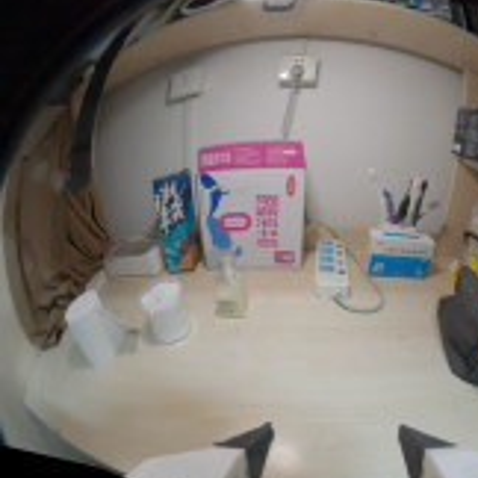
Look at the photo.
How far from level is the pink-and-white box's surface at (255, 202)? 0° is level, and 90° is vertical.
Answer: 90°
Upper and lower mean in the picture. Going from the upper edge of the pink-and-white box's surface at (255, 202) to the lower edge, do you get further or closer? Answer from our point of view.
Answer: Further
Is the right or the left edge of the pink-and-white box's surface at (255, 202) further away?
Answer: Left
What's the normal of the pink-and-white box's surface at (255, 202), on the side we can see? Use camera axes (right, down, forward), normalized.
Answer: x=-0.21, y=0.40, z=-0.89
